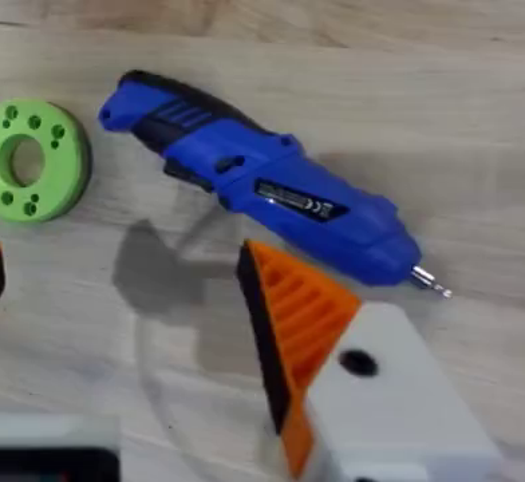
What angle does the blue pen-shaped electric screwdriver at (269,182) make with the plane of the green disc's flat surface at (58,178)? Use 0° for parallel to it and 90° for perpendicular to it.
1 degree.

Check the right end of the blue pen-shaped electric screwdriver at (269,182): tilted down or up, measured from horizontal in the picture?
Down.

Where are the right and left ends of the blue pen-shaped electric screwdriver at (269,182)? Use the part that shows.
(449,296) and (115,84)

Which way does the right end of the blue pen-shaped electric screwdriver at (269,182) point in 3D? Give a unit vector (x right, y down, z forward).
[0.82, 0.57, 0.03]

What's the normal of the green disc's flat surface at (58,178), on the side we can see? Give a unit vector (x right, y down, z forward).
[0.01, 0.07, -1.00]

